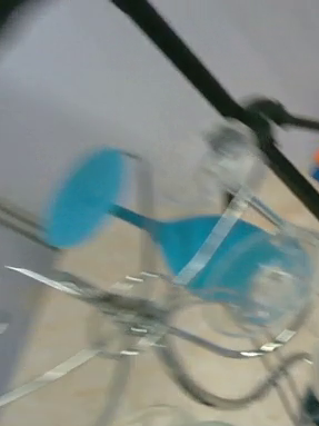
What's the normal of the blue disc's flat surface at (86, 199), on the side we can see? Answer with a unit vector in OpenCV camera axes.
x=-0.77, y=-0.39, z=-0.50
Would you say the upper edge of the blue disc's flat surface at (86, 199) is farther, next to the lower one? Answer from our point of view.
yes
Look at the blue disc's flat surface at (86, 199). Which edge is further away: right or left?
left
